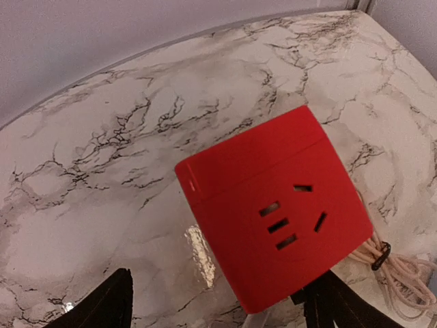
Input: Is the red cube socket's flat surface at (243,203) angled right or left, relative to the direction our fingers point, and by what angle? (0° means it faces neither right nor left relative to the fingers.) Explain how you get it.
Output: Normal (right, down, forward): x=-0.03, y=-0.30, z=-0.95
Fingers: x=-0.03, y=-0.44, z=0.90
Result: 4 degrees left
